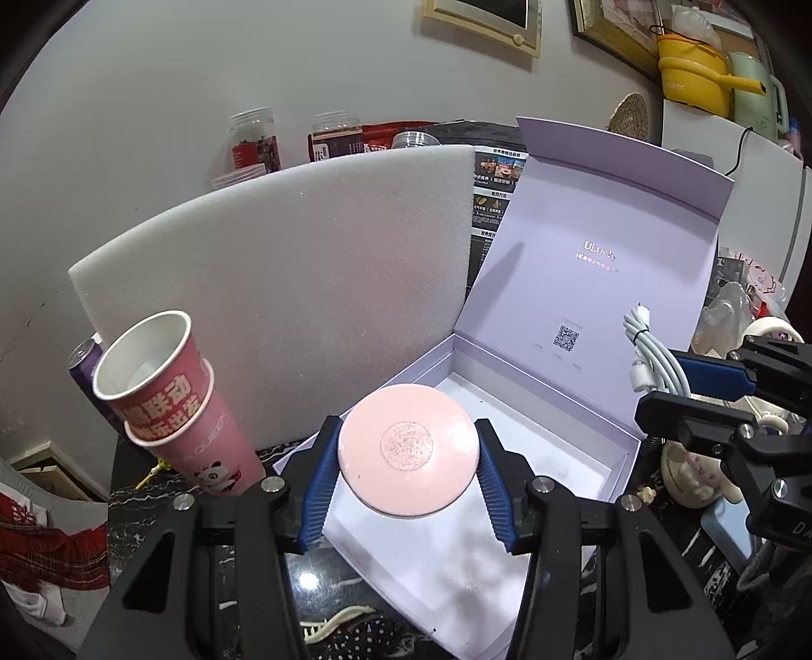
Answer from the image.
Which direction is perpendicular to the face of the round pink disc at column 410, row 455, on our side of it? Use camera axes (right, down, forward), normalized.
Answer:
(0.00, -0.62, -0.78)
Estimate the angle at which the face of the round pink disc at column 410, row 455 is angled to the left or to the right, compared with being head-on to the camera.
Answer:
1 deg to the right
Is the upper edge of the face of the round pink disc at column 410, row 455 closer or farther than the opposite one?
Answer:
Farther
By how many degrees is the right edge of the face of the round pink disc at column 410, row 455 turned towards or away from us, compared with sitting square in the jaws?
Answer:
1 deg towards us
